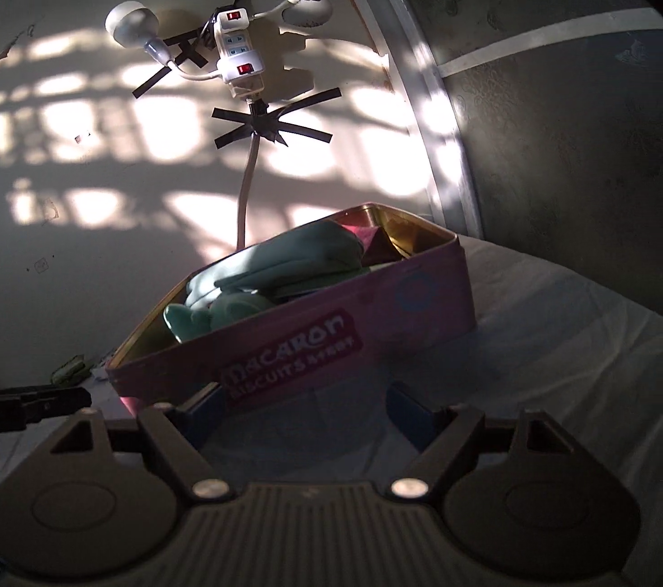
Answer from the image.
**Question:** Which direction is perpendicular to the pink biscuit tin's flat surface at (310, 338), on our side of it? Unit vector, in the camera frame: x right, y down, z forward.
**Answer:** (0.12, 0.36, -0.93)

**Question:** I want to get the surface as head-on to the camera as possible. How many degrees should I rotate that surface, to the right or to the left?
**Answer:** Turn it left by 4°

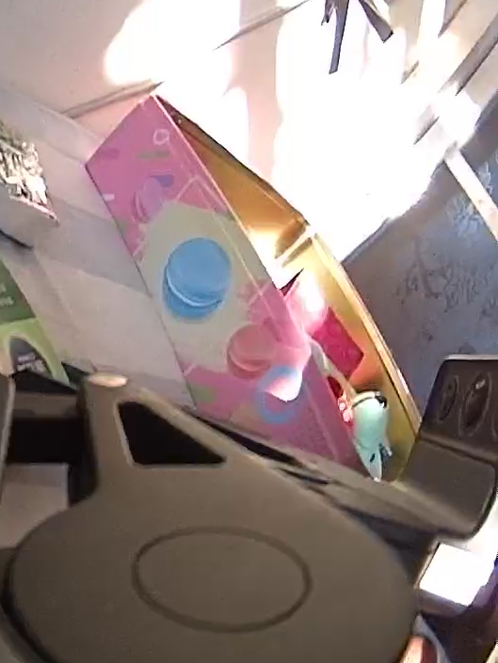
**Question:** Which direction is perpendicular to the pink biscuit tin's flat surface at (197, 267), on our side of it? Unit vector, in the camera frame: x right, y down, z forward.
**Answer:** (-0.44, -0.20, -0.87)

